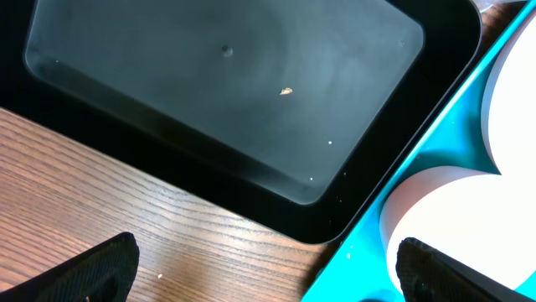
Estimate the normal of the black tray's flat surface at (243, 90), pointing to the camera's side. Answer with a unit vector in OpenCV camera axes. (0.03, 0.33, -0.94)
